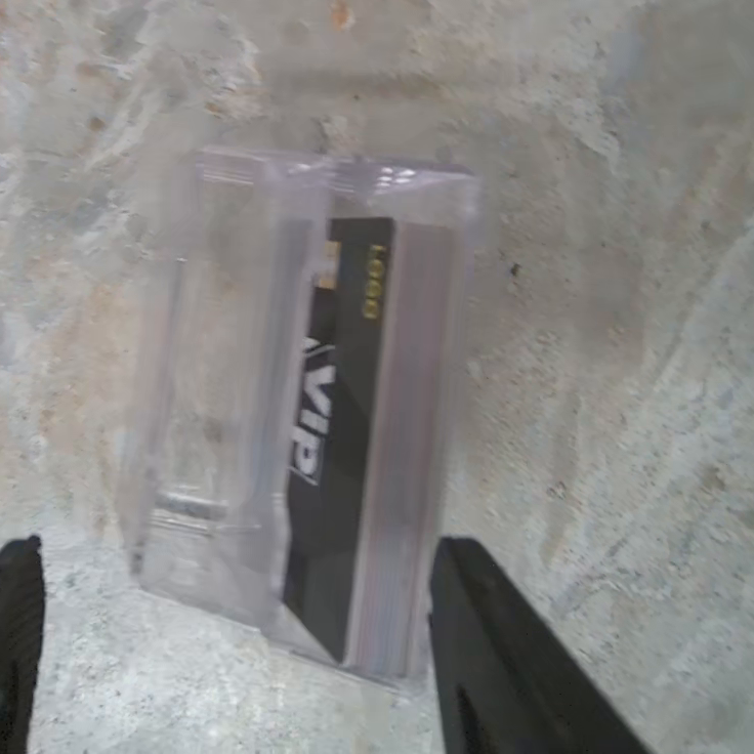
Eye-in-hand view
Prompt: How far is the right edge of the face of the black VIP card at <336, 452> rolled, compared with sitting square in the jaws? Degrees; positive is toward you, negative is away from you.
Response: 60

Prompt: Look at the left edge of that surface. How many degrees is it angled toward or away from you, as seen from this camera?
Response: 52° away

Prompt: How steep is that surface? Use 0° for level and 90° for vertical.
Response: 54°

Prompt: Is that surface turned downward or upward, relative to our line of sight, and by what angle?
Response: 1° up

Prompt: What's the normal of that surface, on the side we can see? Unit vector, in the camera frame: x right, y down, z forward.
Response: (-0.75, -0.05, -0.66)

